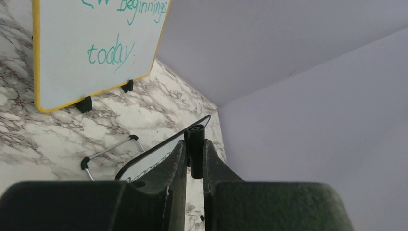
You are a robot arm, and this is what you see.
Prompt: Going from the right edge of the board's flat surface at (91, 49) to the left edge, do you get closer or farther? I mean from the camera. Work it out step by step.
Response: Normal (right, down, forward): x=0.88, y=0.47, z=-0.11
Result: closer

